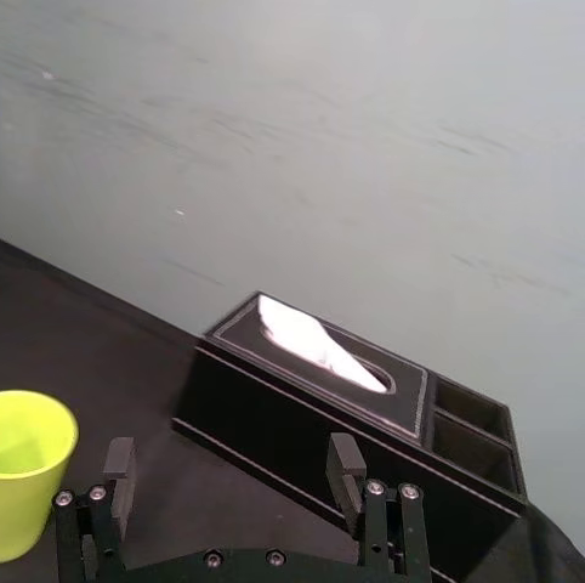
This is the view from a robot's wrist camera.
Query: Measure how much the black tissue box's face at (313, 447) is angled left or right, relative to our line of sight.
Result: 20° left.
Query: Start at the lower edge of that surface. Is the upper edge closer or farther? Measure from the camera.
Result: Closer.
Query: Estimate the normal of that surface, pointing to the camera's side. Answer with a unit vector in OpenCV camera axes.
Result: (-0.31, 0.30, -0.90)
